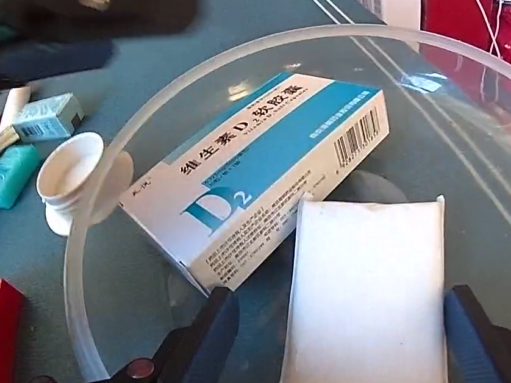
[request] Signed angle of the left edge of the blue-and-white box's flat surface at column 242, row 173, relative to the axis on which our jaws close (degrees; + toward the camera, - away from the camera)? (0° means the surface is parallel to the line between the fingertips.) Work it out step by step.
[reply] Normal (right, down, forward): (-0.27, -0.67, -0.69)
Line between the fingertips: (0.98, 0.00, -0.22)
Result: -7
